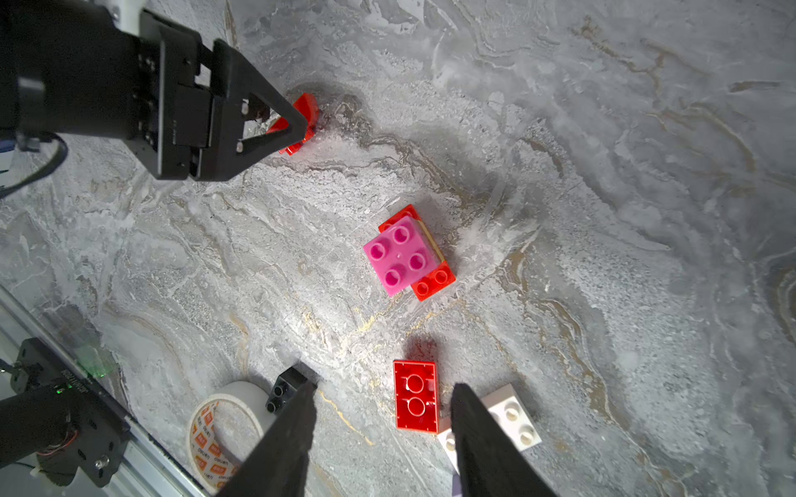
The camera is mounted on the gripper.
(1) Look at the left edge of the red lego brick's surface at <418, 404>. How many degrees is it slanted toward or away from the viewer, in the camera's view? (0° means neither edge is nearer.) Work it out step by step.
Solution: Normal (right, down, forward): x=-0.17, y=-0.02, z=-0.99
Result: 7° away.
